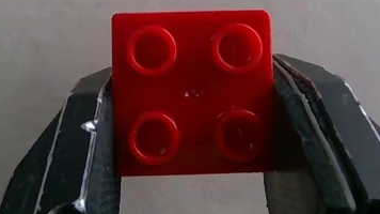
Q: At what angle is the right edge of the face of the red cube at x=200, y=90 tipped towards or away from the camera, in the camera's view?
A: 5 deg away
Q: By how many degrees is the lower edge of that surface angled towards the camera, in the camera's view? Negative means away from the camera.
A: -6
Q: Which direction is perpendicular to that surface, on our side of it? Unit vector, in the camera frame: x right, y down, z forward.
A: x=0.06, y=0.15, z=-0.99
